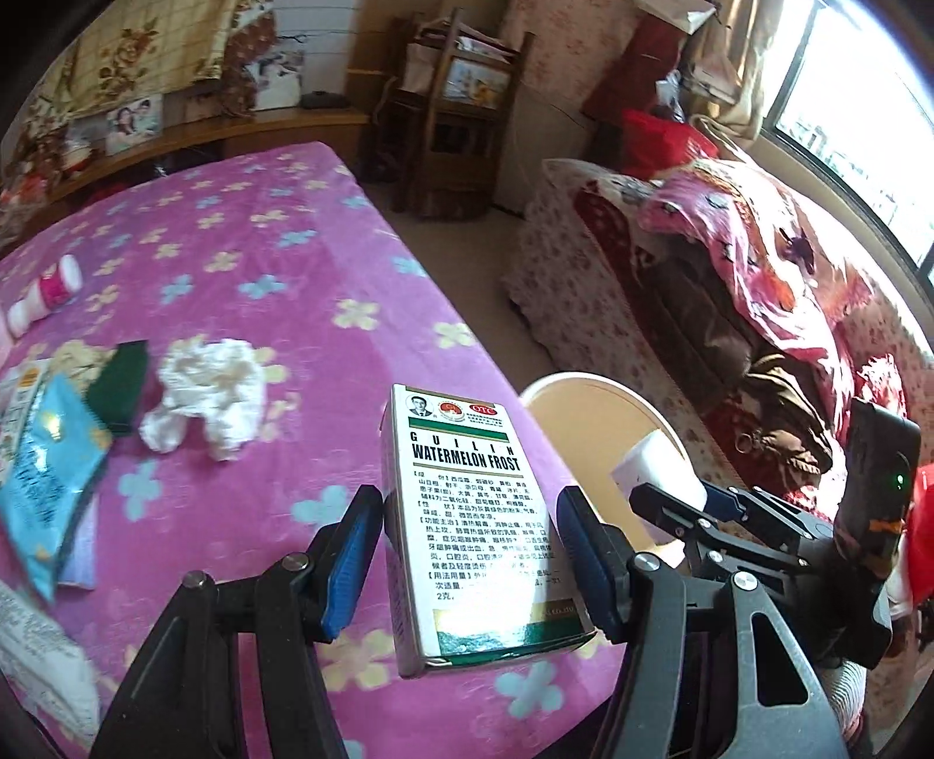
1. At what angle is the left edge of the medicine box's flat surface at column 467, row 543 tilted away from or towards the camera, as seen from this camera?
19° towards
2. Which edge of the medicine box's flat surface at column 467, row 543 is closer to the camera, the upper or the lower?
lower
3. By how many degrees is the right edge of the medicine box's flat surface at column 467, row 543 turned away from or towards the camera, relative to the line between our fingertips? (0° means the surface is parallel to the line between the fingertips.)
16° away
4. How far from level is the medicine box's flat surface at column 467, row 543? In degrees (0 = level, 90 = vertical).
14°
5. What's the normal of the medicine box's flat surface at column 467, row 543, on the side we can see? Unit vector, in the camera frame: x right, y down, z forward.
(0.30, -0.78, -0.55)
